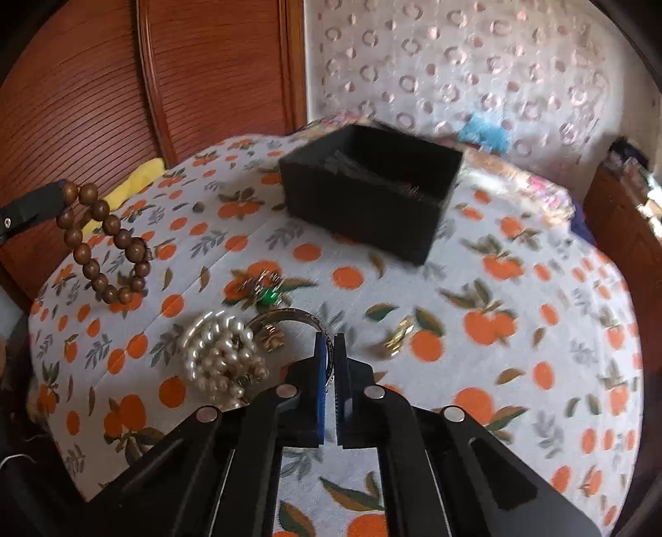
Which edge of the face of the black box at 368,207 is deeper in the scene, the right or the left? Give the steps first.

Normal (right, down, forward): (-0.52, 0.65, -0.56)
Result: The left edge.

